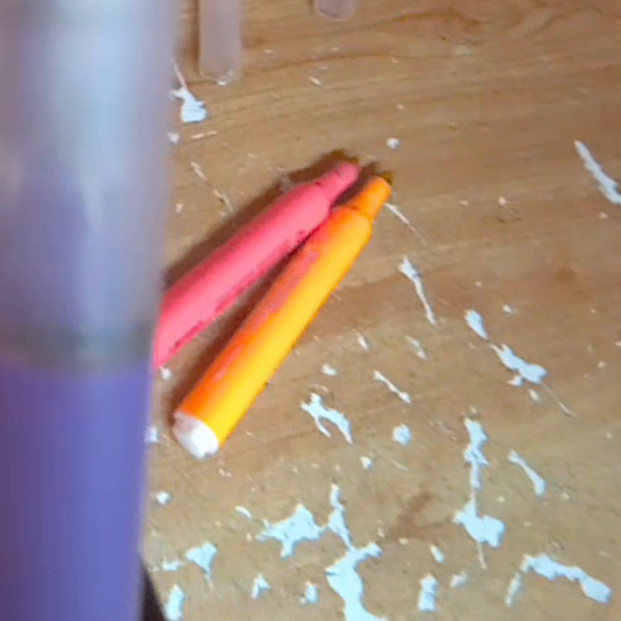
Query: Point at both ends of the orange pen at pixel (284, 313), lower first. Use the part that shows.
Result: (184, 447) and (385, 178)
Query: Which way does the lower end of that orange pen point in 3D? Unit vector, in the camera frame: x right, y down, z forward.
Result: x=-0.53, y=0.70, z=-0.48
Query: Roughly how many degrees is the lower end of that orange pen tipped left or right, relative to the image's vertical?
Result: 37° left
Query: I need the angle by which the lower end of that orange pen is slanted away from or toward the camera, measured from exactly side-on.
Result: 28° toward the camera
